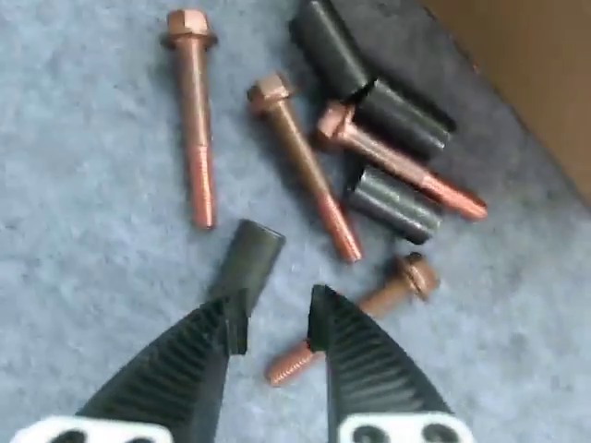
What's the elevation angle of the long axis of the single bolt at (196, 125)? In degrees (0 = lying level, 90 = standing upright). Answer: 4 deg.
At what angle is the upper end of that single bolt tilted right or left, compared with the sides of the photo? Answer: Left by 5 deg.
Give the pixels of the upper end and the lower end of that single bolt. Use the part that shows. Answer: (186, 9) and (204, 228)
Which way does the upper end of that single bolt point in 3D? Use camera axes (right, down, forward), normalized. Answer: [-0.06, -0.99, -0.11]
